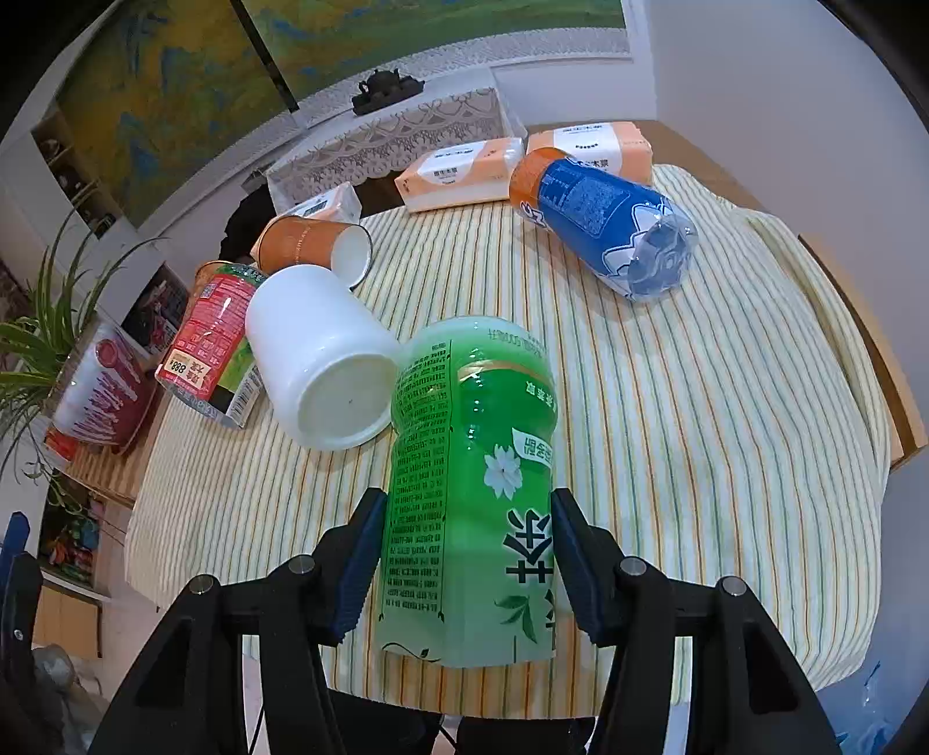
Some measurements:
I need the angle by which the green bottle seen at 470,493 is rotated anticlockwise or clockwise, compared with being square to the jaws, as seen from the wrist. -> 1 deg clockwise.
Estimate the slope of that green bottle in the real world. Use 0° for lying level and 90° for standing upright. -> 4 deg.
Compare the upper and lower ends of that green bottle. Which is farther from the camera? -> The upper end.
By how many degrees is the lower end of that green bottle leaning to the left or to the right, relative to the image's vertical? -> 0 deg.
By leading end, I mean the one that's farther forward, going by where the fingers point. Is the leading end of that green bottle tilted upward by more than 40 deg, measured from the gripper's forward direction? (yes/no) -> Yes.
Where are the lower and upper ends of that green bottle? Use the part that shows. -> 469,667 and 470,316
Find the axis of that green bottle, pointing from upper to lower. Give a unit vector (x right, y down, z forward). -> [-0.01, 0.86, -0.51]
